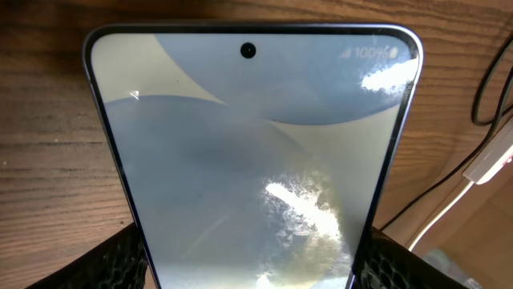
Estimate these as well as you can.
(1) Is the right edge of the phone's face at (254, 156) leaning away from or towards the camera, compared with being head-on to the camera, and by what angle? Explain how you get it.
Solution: Normal (right, down, forward): (-0.02, 0.48, -0.88)
Result: Towards by 2 degrees.
